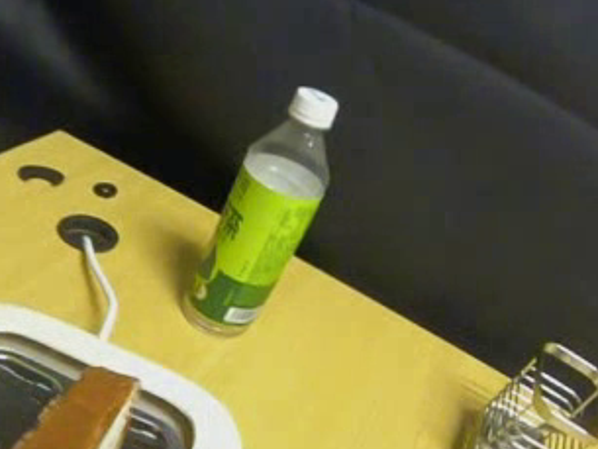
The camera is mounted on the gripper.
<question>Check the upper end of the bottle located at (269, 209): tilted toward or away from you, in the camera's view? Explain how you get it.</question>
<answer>Ends: upper (316, 89); lower (215, 328)
Axis, lower to upper (right, down, forward): x=0.36, y=-0.89, z=-0.29
Result: toward</answer>
